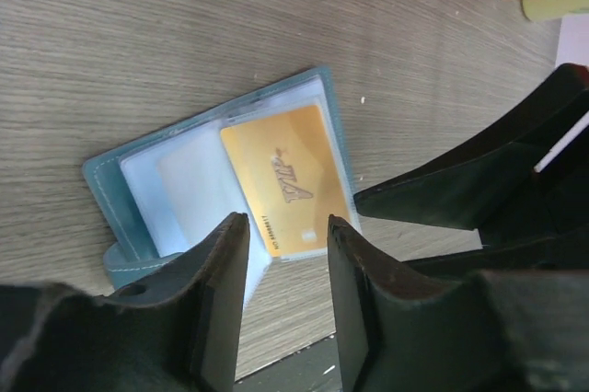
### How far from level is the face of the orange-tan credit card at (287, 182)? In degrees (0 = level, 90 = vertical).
61°.

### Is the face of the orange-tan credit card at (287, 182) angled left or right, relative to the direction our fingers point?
Left.

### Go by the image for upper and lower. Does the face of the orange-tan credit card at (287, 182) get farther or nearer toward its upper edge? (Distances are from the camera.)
Nearer.

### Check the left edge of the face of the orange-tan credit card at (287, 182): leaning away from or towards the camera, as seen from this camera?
Away.

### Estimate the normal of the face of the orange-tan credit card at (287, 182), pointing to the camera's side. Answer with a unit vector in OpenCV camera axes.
(-0.29, 0.53, -0.80)

